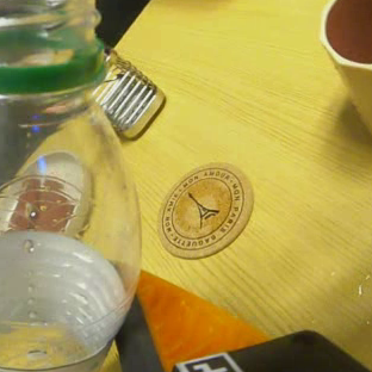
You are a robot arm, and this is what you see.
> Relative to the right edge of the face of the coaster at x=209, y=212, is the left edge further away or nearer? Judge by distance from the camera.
Further away
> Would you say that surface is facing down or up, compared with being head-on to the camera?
Up
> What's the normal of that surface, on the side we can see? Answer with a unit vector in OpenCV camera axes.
(-0.57, -0.45, -0.69)
